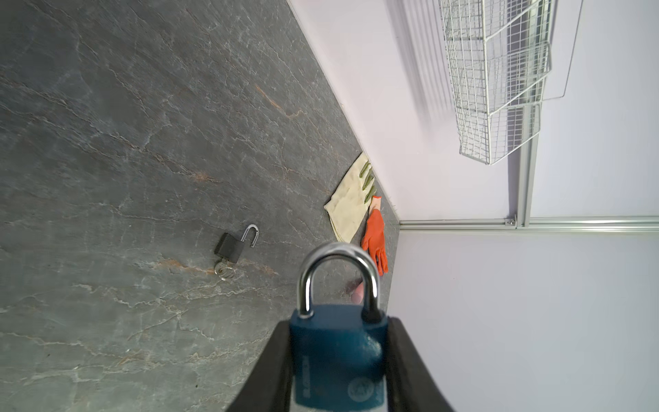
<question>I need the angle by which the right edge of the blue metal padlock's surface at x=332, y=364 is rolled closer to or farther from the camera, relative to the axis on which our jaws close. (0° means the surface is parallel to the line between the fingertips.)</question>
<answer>closer by 7 degrees</answer>
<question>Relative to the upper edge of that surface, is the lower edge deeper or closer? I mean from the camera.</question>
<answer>deeper</answer>
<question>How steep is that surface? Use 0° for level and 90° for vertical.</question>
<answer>63 degrees</answer>
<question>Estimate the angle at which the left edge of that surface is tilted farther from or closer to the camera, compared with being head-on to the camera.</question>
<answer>farther by 8 degrees</answer>
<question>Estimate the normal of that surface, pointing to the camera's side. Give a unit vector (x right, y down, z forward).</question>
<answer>(-0.13, 0.08, -0.99)</answer>
